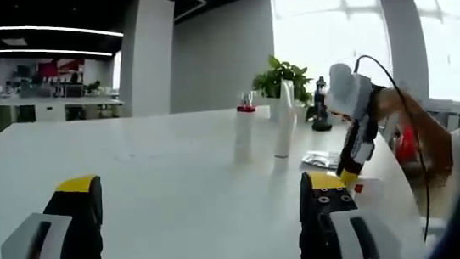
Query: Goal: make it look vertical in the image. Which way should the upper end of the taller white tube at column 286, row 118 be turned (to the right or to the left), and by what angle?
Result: Turn it 4° to the left
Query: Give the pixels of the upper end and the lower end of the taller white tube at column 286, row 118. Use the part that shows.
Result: column 287, row 79 and column 282, row 158
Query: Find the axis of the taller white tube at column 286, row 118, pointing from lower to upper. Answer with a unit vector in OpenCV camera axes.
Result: x=0.06, y=-0.99, z=-0.16
